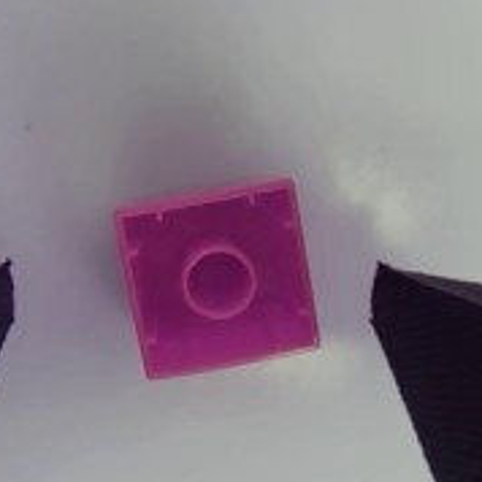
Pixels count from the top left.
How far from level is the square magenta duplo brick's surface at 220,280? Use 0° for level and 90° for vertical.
3 degrees
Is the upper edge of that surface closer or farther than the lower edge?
closer
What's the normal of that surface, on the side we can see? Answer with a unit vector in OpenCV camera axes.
[0.04, 0.15, -0.99]
